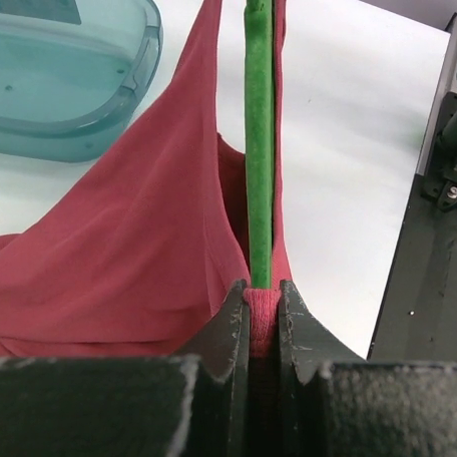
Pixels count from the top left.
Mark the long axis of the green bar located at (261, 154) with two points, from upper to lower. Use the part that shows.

(260, 0) and (262, 288)

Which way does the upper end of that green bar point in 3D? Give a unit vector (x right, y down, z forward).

x=-0.02, y=-0.99, z=-0.12

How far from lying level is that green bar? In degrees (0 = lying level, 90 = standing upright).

36 degrees

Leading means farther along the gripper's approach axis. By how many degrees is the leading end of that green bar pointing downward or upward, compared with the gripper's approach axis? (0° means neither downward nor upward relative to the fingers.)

48 degrees up

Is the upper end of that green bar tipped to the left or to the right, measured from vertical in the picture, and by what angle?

0 degrees

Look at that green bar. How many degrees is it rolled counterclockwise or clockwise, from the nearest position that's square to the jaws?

0 degrees

